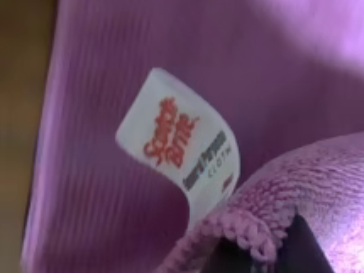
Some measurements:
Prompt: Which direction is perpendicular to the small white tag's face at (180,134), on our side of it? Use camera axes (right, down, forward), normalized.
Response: [0.39, 0.10, -0.91]

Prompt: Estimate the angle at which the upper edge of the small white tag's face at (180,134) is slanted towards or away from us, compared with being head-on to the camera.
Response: 6 deg towards.

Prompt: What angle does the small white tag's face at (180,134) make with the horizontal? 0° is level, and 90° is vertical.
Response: 7 deg.

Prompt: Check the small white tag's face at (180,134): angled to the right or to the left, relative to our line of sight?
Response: Right.

